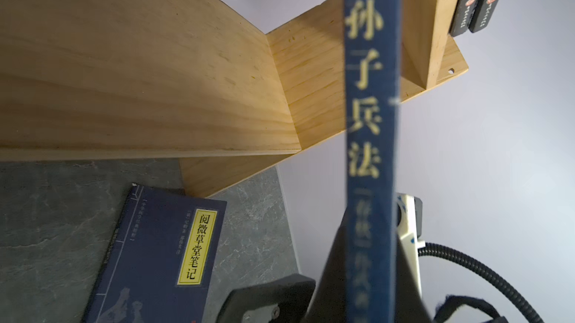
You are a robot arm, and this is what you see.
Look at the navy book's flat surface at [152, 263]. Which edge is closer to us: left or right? left
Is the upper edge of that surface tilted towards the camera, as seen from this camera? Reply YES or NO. NO
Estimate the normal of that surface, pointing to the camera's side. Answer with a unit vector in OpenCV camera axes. [0.77, -0.37, -0.52]
